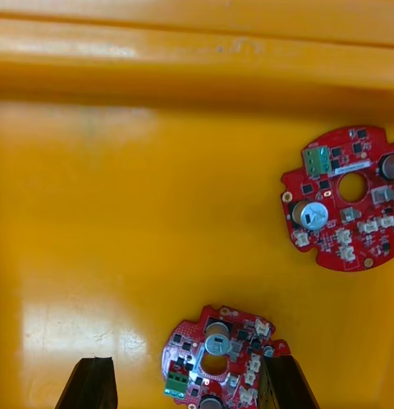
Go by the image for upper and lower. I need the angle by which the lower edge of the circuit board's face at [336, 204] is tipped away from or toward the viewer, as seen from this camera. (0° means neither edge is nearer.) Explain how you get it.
Normal (right, down, forward): (0.07, 0.08, -0.99)
Result: 5 deg away from the viewer
